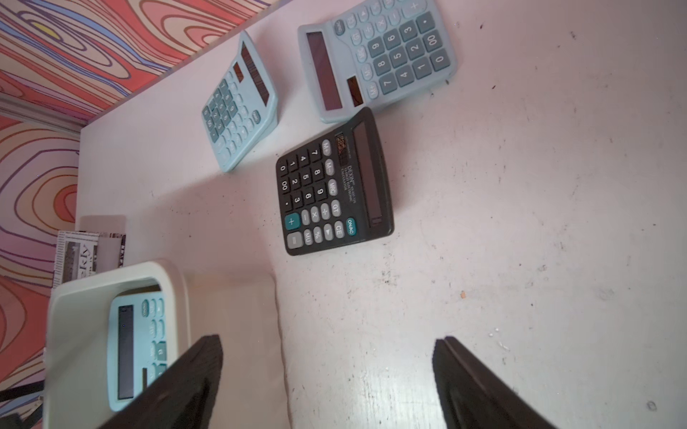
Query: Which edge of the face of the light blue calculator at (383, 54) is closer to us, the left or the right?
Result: the right edge
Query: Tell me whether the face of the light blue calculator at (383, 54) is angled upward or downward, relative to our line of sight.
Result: upward
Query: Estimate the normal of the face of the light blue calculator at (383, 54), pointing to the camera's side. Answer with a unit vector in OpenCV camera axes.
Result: x=-0.25, y=-0.13, z=-0.96
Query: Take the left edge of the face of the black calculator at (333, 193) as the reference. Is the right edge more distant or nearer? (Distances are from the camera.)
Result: nearer
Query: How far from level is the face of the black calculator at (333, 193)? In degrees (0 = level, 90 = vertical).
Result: 9 degrees
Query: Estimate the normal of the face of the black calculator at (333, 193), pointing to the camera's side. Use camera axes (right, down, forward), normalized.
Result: x=-0.52, y=-0.06, z=-0.85
